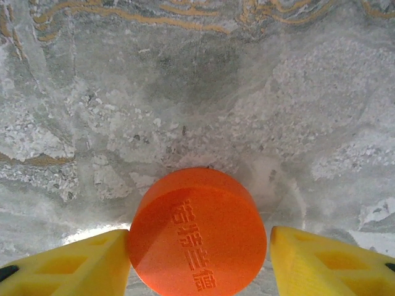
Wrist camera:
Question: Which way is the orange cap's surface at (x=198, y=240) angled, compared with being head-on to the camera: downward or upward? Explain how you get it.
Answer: Normal (right, down, forward): [0.01, 0.28, -0.96]
Result: down

